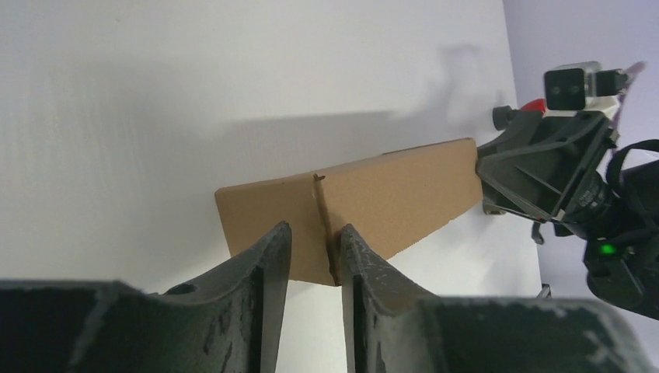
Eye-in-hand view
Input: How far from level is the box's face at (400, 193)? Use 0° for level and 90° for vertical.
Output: 1 deg.
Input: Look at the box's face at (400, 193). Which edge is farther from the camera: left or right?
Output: Right.
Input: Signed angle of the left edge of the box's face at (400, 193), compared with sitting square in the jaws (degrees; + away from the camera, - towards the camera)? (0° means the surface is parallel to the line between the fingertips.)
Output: -46
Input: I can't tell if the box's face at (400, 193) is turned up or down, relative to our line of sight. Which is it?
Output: Up.
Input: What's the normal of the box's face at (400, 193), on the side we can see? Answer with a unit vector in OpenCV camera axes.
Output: x=0.72, y=-0.09, z=-0.69
